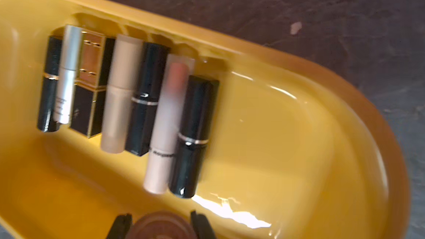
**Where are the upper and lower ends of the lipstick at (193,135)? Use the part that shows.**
(203,77) and (181,197)

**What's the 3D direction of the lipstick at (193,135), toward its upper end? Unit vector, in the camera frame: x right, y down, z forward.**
[0.21, -0.94, -0.26]

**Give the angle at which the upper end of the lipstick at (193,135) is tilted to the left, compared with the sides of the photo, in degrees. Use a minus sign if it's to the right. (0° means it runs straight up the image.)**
-11

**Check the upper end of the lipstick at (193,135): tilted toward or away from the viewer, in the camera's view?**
toward

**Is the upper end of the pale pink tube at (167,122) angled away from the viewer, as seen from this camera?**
no

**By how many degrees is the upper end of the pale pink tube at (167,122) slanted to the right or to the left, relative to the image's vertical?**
11 degrees right

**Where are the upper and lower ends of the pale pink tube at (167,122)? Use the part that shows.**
(180,55) and (153,193)

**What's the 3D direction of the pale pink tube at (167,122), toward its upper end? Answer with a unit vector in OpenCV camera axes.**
[0.23, -0.95, -0.20]

